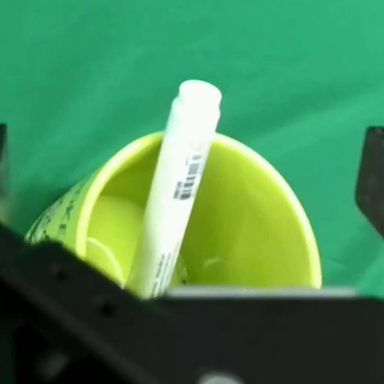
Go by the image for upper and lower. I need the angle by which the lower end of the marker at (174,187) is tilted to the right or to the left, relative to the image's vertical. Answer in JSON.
{"direction": "left", "degrees": 15}
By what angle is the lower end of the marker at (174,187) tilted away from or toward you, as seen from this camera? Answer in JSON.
{"direction": "away", "degrees": 34}
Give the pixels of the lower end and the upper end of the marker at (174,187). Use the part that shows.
(144,297) and (203,81)
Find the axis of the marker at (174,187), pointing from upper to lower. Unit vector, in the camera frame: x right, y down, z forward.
[-0.24, 0.80, 0.55]
